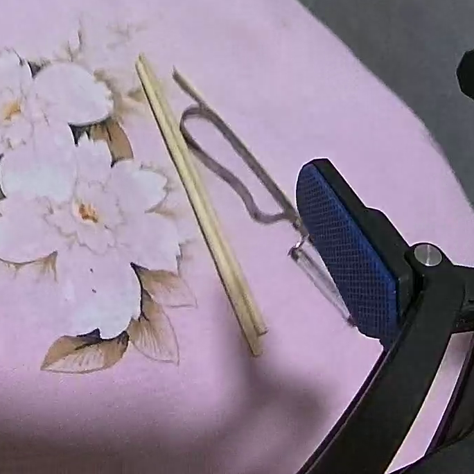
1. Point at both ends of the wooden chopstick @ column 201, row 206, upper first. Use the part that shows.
column 137, row 56 and column 263, row 353
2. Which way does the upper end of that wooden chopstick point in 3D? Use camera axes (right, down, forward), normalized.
x=-0.39, y=-0.85, z=0.34
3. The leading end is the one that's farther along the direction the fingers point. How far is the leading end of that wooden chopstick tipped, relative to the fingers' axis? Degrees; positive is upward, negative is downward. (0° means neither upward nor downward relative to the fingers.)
22
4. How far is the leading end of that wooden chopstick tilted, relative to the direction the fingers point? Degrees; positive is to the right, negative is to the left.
-14
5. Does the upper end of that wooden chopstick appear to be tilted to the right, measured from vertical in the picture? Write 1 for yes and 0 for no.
0
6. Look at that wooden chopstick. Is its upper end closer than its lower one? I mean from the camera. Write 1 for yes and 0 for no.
0
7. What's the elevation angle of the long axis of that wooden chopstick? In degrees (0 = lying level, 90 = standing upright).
0°.
